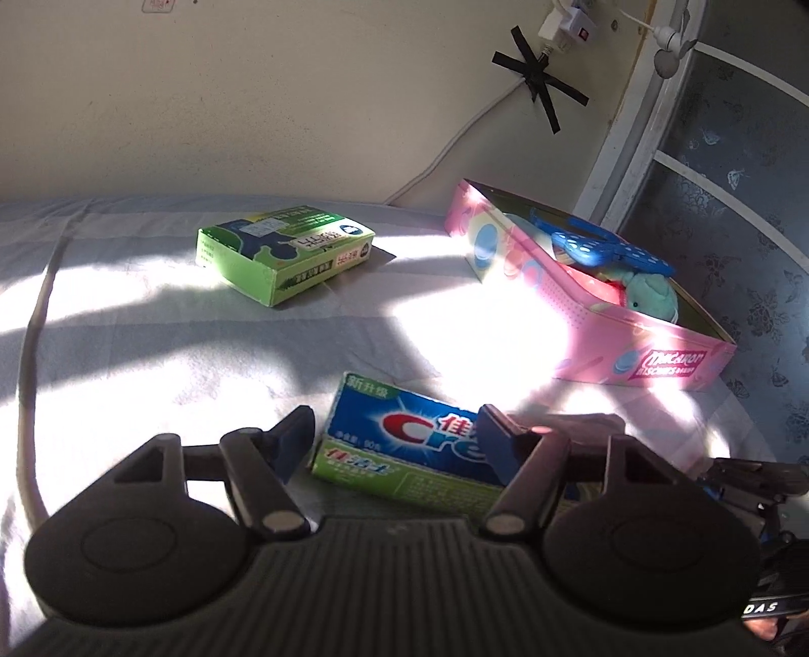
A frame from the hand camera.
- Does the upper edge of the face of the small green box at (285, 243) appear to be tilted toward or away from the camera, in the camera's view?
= away
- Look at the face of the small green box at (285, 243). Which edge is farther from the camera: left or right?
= the right edge
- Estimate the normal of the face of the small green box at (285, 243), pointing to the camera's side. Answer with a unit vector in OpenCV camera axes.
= [0.29, -0.79, -0.53]
